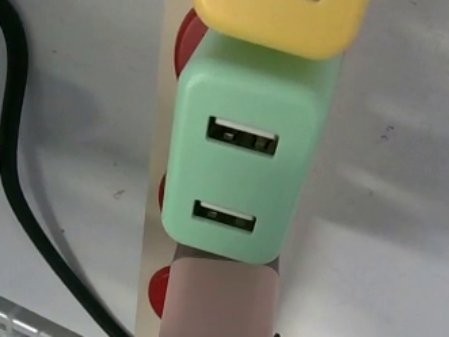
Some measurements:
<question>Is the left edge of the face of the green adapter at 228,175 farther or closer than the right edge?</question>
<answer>Farther</answer>
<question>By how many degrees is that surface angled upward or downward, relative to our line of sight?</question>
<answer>32° downward</answer>
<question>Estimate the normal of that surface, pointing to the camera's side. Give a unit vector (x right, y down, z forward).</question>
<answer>x=-0.25, y=0.50, z=-0.83</answer>
